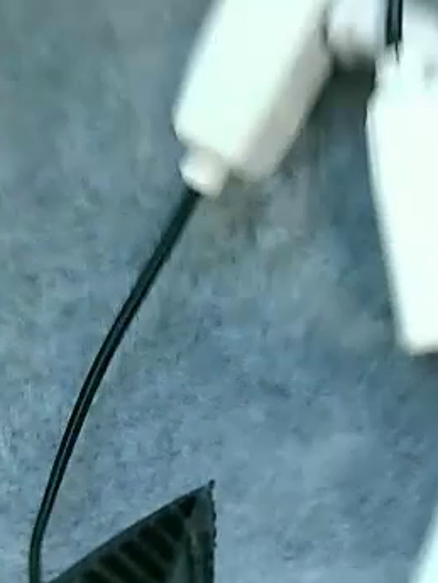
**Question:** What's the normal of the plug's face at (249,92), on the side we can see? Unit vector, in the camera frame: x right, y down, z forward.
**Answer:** (-0.34, 0.08, -0.94)

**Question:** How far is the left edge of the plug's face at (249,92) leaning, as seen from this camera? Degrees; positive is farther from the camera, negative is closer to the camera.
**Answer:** 18

